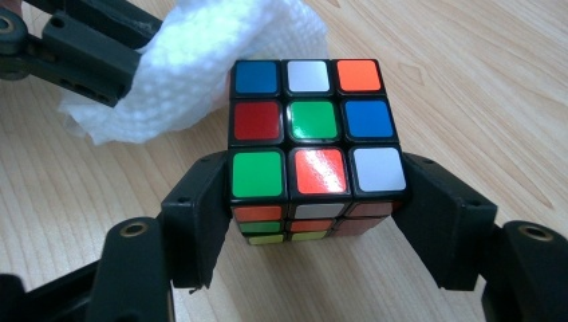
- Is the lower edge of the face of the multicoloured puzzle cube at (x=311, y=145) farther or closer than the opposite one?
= Closer.
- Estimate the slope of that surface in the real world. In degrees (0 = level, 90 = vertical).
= 6 degrees.
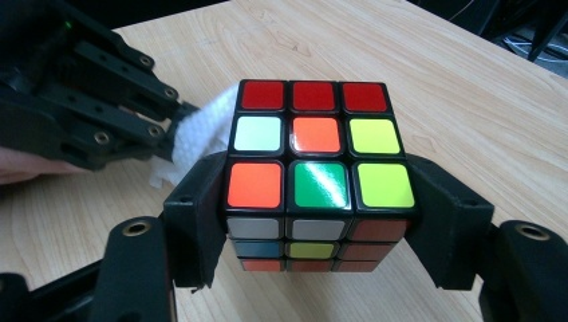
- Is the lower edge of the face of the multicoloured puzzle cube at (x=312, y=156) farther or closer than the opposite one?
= Closer.
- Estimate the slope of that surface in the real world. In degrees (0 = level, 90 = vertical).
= 7 degrees.
